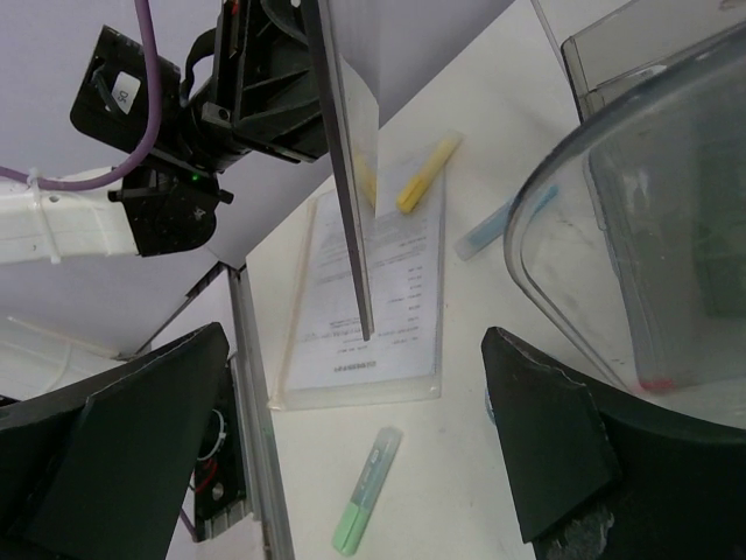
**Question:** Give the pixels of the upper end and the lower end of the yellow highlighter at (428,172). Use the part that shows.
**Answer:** (458,131) and (399,210)

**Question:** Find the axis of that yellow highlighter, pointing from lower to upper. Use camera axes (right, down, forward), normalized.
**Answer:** (0.58, -0.79, 0.20)

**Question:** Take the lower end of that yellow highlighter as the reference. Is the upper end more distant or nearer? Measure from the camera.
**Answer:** More distant

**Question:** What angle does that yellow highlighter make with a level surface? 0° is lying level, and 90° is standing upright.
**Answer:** 9°

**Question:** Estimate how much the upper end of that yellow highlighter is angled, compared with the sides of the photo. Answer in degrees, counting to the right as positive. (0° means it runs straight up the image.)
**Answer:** 37

